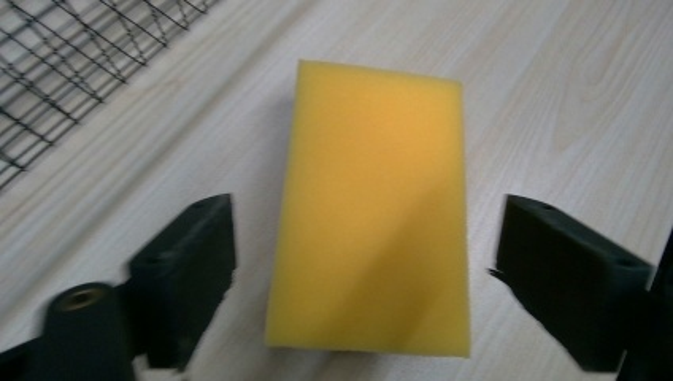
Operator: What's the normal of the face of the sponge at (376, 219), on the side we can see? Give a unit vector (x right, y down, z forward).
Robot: x=0.12, y=-0.30, z=-0.95
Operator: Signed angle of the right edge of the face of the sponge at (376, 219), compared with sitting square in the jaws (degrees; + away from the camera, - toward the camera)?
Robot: 7
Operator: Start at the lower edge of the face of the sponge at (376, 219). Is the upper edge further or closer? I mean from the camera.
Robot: Further.
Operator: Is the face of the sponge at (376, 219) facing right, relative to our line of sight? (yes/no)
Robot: Yes.
